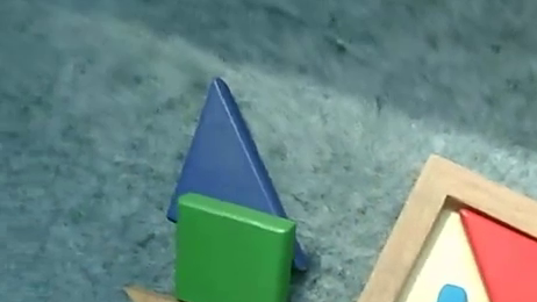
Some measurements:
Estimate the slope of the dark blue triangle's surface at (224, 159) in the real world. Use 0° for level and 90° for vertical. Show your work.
Normal (right, down, forward): x=-0.31, y=-0.20, z=-0.93
Up: x=-0.33, y=-0.21, z=-0.92
Result: 1 degree
